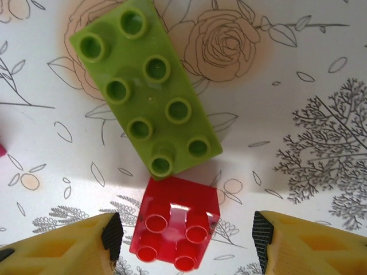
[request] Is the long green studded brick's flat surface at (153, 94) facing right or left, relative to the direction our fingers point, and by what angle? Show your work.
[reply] Normal (right, down, forward): x=-0.08, y=0.34, z=-0.94
Fingers: x=0.00, y=-0.42, z=0.91
Result: 4° left
